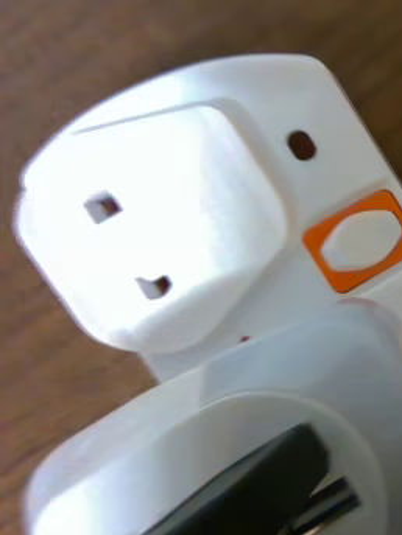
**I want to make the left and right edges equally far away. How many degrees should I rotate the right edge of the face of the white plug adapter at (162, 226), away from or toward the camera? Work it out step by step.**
Normal (right, down, forward): x=-0.44, y=0.05, z=-0.90
Result: turn it 29 deg away from the camera

